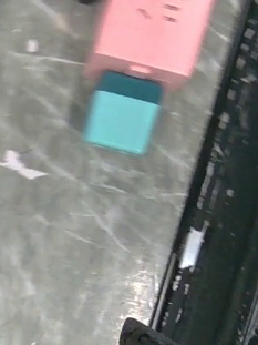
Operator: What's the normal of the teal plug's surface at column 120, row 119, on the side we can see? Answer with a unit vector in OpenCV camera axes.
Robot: x=0.21, y=0.02, z=-0.98
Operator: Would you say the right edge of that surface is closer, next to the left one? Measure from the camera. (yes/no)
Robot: No
